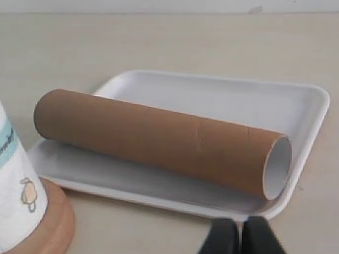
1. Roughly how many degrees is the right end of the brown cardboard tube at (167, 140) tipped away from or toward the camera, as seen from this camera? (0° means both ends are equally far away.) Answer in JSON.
{"direction": "toward", "degrees": 39}
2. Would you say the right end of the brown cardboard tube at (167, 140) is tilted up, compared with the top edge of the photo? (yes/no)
no
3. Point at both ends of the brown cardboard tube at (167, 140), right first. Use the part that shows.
(288, 173) and (36, 105)
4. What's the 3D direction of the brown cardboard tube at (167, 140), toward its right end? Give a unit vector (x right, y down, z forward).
(0.78, 0.20, -0.59)
